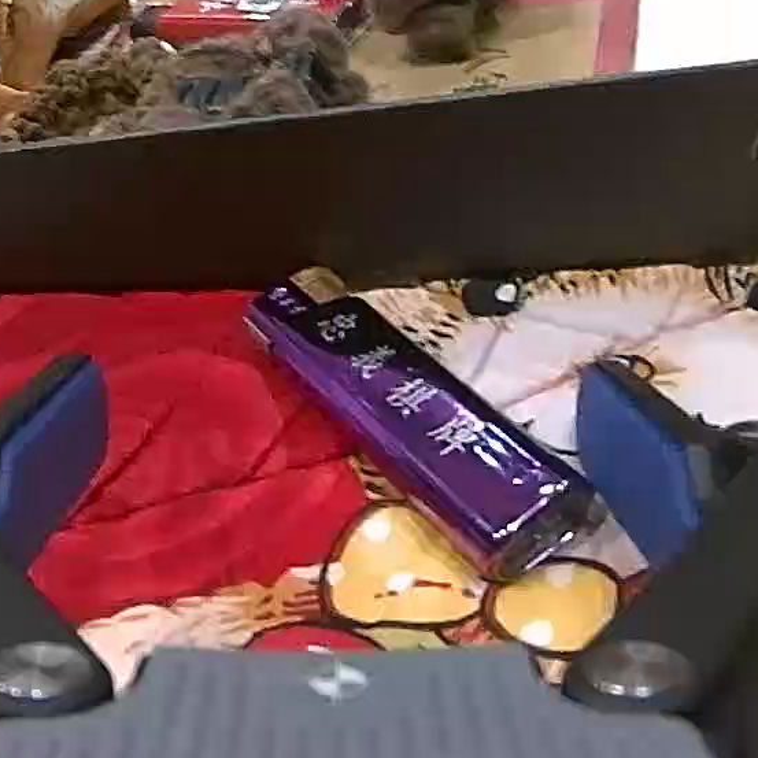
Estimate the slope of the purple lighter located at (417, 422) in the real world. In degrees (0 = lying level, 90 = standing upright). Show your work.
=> Ends: left (275, 280); right (563, 560)
Axis, right to left (right, down, forward): [-0.52, -0.51, 0.68]
Up: [-0.29, -0.64, -0.71]
Result: 0°
